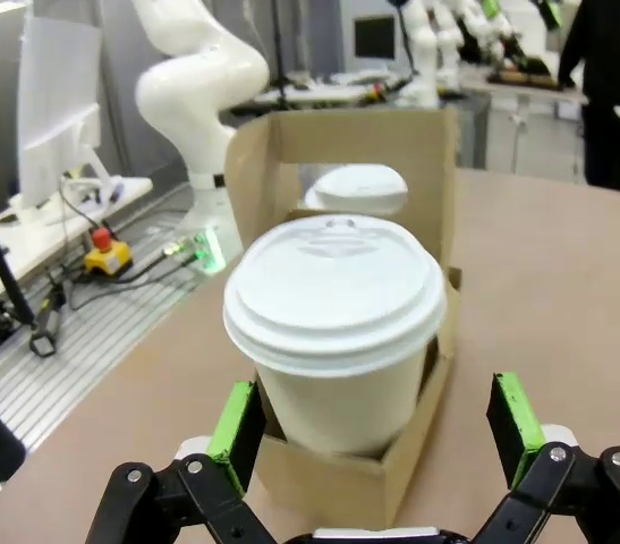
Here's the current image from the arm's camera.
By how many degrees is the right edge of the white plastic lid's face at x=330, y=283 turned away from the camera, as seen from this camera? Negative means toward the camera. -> -6
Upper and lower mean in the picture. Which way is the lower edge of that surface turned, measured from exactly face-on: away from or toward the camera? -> toward the camera
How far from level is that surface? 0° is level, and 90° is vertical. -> 9°
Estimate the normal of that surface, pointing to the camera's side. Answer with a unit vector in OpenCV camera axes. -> x=-0.10, y=-0.76, z=-0.64
